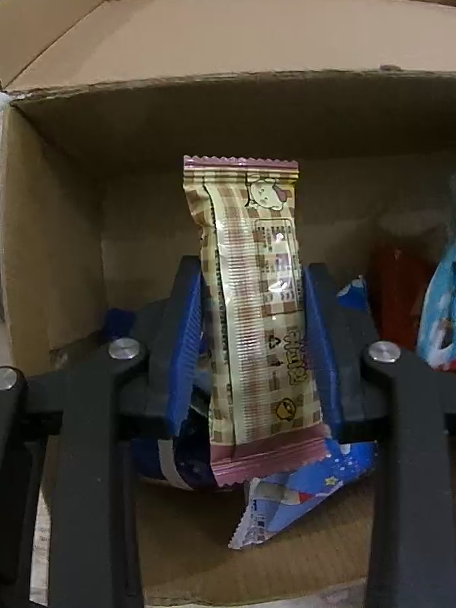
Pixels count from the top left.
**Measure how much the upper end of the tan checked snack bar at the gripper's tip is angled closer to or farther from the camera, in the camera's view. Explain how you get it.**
Ends: upper 242,151; lower 270,482
Axis, lower to upper (right, down, forward): (-0.07, -1.00, -0.05)
Result: 6 degrees closer

